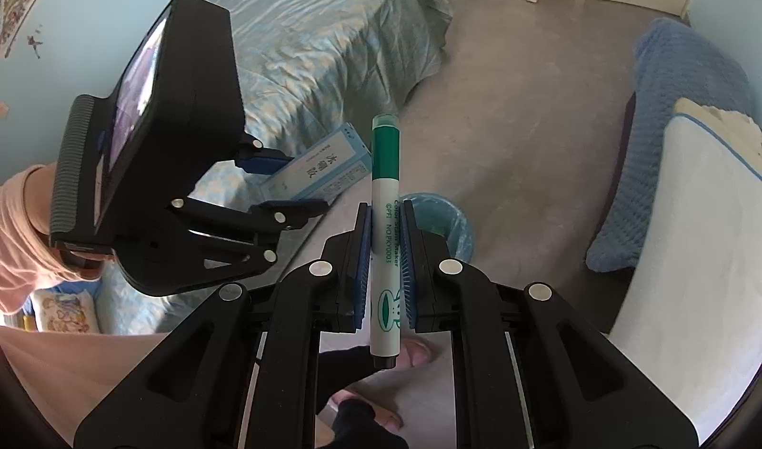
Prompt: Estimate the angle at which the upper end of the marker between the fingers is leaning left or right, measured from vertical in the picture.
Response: 1 degree left

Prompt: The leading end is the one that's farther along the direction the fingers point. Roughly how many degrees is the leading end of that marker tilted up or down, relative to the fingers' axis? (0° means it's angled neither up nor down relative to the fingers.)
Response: 59 degrees up

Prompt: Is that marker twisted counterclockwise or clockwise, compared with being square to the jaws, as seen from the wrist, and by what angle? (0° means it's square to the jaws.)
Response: 1 degree counterclockwise

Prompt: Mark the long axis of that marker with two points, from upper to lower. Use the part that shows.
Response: <384, 114> and <387, 368>

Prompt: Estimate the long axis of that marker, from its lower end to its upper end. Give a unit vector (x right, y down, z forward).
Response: (-0.01, -1.00, -0.01)

